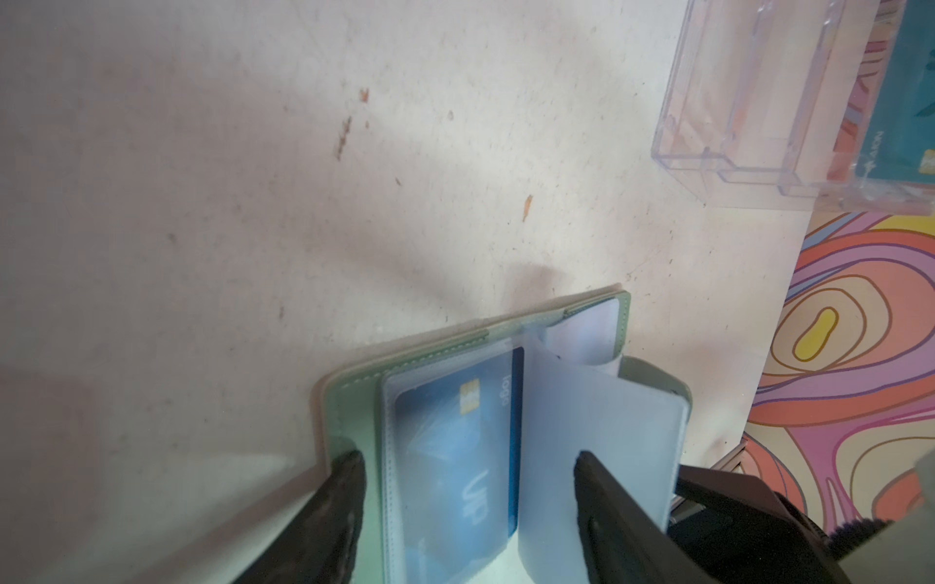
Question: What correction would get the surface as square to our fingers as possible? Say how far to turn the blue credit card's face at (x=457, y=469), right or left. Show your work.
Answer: Normal (right, down, forward): [0.58, 0.22, -0.78]
Fingers: [-0.01, -0.46, 0.89]
Result: turn it 36° left

